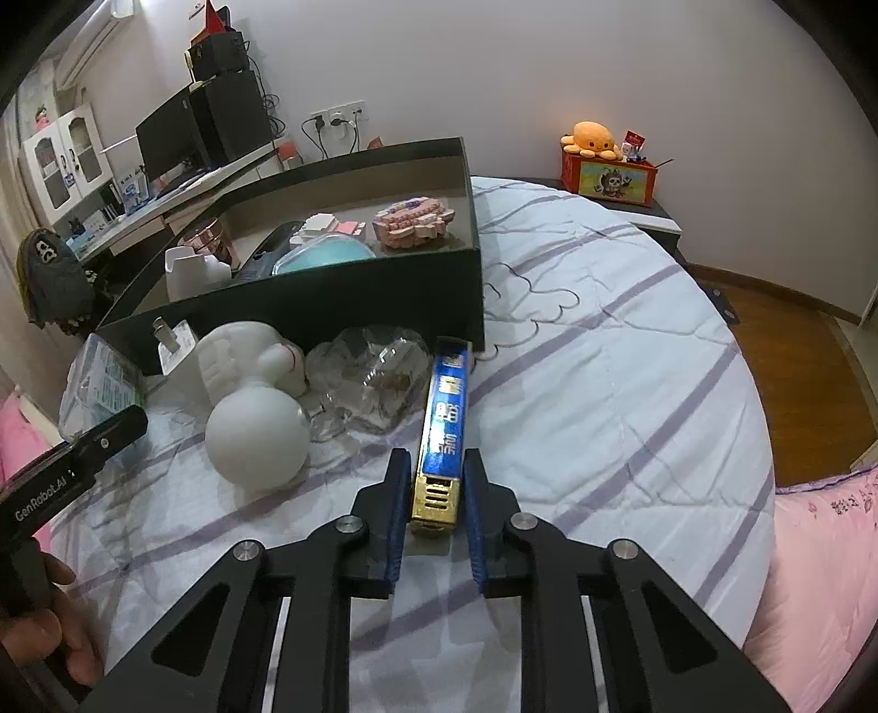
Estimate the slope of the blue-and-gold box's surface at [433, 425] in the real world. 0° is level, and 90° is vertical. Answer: 15°.
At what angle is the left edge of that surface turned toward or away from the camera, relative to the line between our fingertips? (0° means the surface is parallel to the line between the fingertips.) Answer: Toward by 7°.
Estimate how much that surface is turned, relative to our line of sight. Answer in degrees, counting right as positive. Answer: 8
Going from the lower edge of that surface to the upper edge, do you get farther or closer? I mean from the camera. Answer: Farther.
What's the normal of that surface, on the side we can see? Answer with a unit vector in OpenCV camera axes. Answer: [0.13, -0.67, -0.73]
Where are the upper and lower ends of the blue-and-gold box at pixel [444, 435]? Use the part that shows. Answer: [454, 338] and [432, 533]
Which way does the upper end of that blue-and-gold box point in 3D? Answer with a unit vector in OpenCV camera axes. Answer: [0.10, -0.73, 0.68]
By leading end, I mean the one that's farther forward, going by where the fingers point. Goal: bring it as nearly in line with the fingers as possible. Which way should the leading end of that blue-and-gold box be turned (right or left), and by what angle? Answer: Turn it left by 8°.
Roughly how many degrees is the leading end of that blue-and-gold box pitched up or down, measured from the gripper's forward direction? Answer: Up by 36°.
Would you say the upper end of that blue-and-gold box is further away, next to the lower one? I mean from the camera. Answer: Yep.
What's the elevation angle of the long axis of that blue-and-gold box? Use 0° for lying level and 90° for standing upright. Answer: 1°.
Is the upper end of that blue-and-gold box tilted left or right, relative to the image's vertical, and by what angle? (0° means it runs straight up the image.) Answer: Right by 6°.
